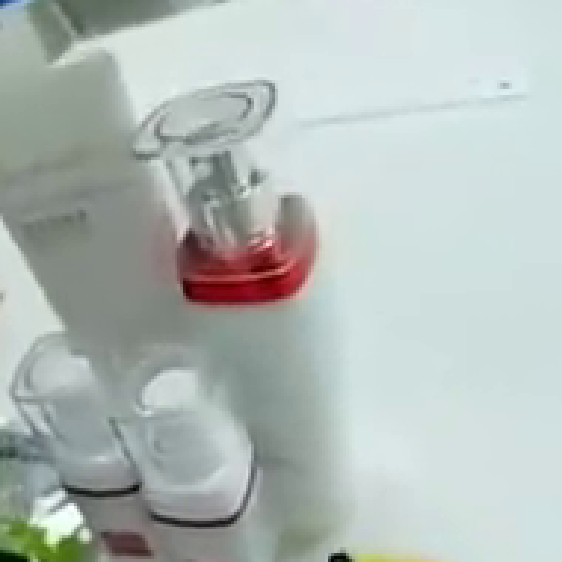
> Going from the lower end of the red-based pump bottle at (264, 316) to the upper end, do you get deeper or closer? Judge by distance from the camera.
closer
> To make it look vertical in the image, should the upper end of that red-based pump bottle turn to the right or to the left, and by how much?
turn it right by 16°
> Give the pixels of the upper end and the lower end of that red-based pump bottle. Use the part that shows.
(188, 94) and (315, 545)
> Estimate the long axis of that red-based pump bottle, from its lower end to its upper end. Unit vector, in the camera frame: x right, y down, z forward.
[-0.24, -0.84, -0.48]
